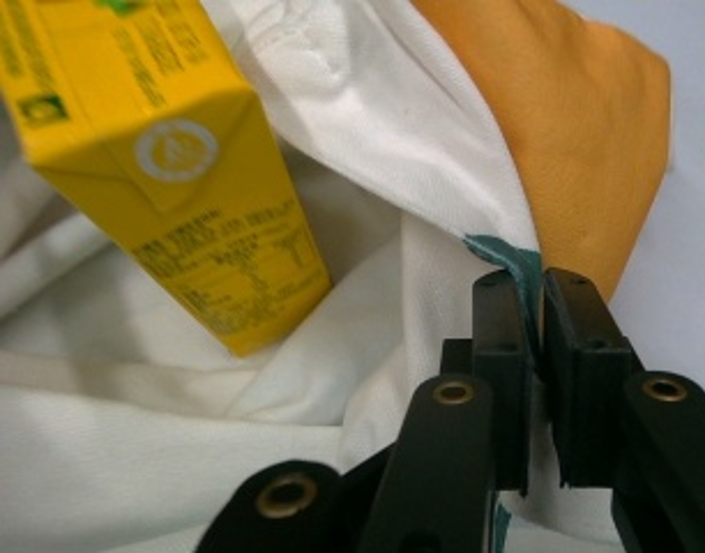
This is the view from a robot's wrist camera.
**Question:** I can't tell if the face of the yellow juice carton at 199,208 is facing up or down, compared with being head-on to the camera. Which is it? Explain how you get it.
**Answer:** Normal (right, down, forward): x=0.42, y=0.76, z=-0.50
Result: down

